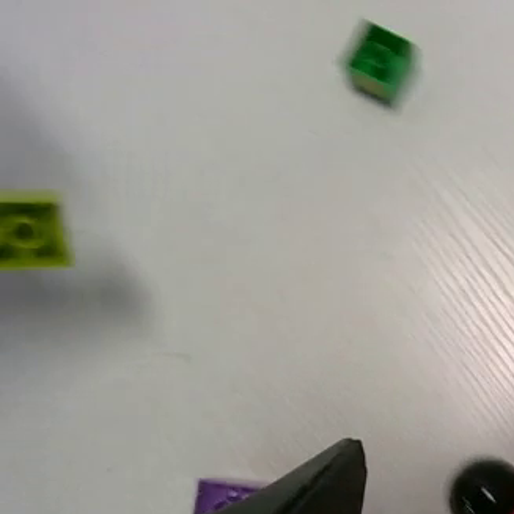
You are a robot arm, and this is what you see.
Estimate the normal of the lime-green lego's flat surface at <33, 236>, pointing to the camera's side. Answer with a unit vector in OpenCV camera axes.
x=0.24, y=0.29, z=-0.93

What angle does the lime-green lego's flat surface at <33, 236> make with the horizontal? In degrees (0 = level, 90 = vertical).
47 deg

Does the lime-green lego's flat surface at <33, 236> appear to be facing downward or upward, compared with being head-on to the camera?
down

